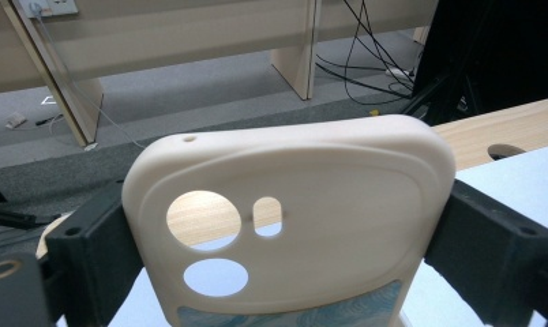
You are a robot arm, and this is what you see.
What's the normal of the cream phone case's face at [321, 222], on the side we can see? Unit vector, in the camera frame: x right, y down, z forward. (0.11, 0.43, -0.90)
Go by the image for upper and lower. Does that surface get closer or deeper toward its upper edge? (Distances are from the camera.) Closer.
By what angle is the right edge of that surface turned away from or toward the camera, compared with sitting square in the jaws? 4° away.
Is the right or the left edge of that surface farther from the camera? Right.
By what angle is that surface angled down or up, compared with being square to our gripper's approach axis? 8° down.
